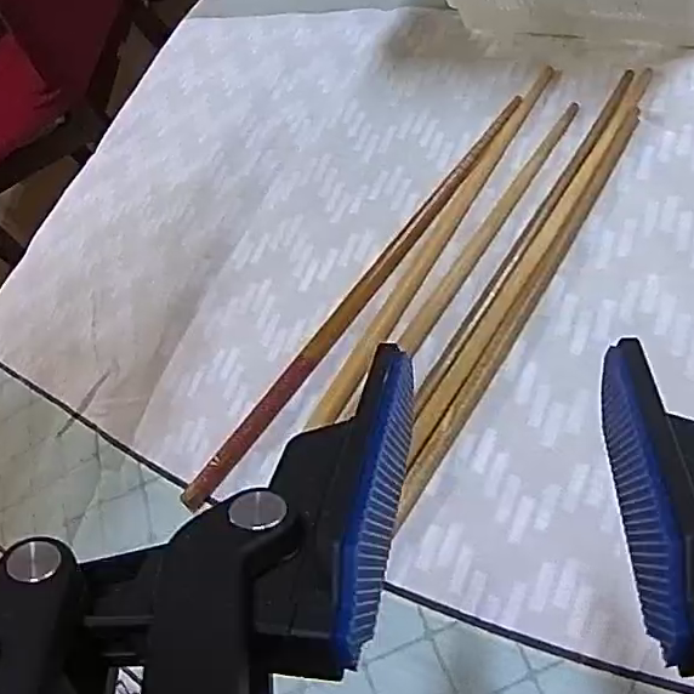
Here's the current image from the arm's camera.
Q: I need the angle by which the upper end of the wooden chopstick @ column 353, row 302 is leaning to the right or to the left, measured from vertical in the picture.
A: right by 39°
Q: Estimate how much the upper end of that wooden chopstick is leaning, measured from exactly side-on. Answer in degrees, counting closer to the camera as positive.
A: -6
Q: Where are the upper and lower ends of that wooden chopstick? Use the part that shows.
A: column 523, row 98 and column 188, row 507
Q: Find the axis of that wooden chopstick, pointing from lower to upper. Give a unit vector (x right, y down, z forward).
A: x=0.63, y=-0.78, z=0.03
